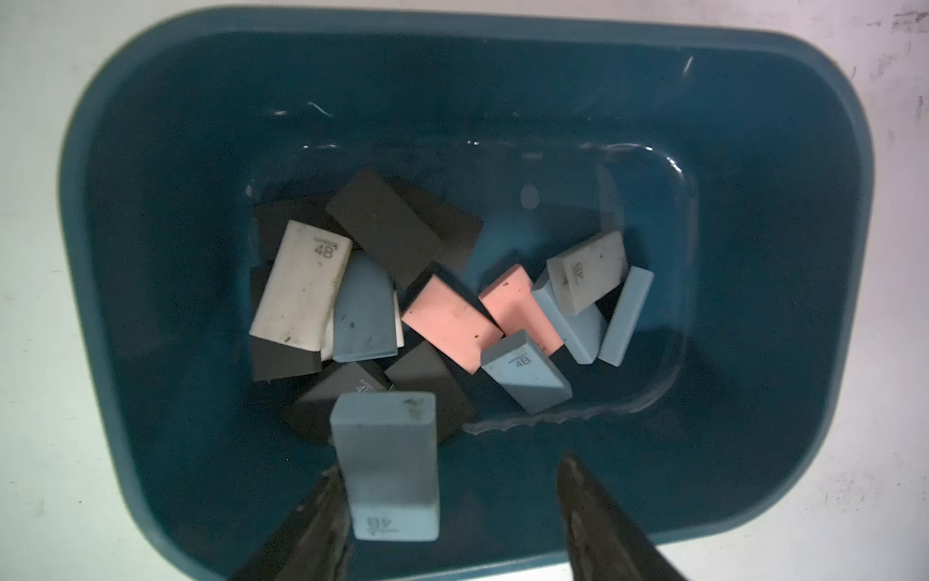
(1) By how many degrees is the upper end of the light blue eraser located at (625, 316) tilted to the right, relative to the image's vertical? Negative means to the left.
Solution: 21
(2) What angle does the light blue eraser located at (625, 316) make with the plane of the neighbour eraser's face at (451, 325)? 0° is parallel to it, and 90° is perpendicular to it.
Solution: 0°.
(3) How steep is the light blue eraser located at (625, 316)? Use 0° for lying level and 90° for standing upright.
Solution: 0°.
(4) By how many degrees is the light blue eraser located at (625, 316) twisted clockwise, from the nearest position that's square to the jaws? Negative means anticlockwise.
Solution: 19
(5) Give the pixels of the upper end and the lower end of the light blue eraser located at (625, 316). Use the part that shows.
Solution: (643, 269) and (608, 363)
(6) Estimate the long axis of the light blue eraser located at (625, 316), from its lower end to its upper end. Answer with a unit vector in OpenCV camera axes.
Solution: x=0.30, y=-0.94, z=-0.15
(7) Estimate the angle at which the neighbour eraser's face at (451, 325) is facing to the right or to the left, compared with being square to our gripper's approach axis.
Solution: To the right by 7°.
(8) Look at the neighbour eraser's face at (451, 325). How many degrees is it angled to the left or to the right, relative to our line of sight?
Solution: To the right by 6°.
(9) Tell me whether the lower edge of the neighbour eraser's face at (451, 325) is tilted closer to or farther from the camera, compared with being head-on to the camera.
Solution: Farther from the camera.
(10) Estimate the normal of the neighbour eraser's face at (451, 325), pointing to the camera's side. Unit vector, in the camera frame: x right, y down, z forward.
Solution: x=0.14, y=0.20, z=-0.97
